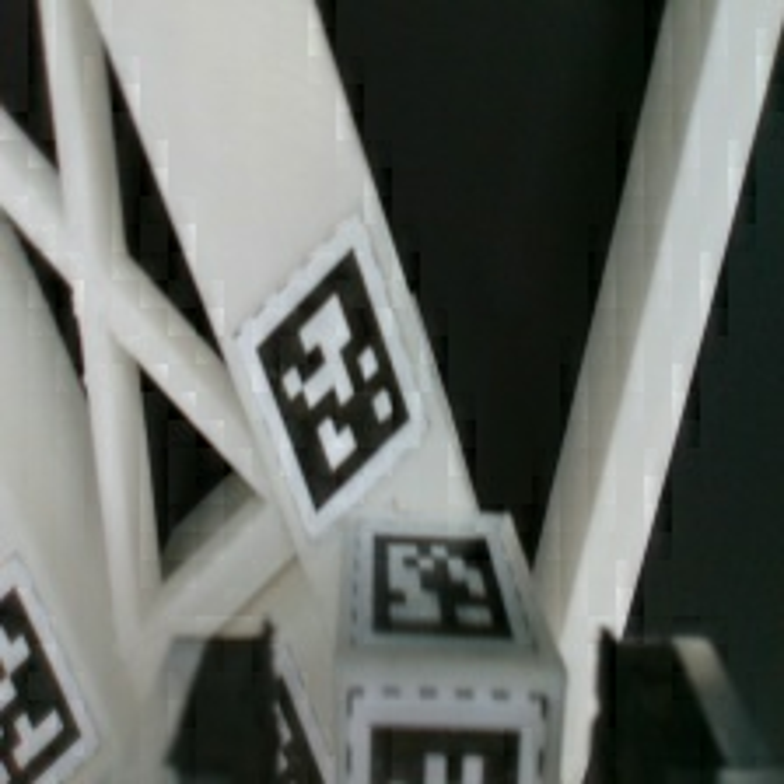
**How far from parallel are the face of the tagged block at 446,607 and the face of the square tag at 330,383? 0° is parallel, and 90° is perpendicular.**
89°.

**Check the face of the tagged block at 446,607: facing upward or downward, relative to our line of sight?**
Upward.

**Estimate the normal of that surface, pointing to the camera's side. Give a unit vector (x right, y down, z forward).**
(0.03, -0.96, -0.27)

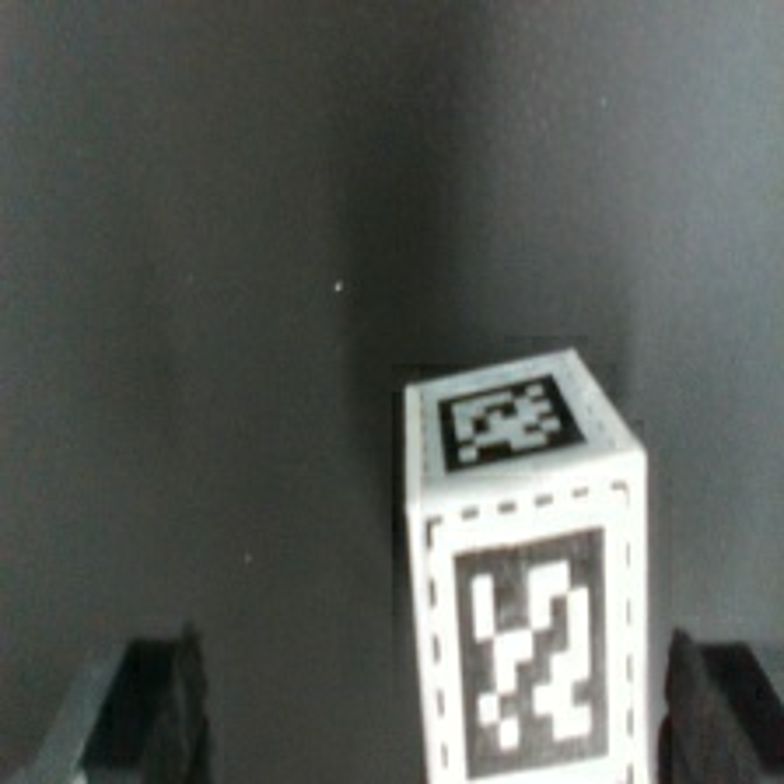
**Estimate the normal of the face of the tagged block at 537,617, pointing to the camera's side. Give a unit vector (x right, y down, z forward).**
(-0.07, 0.27, -0.96)

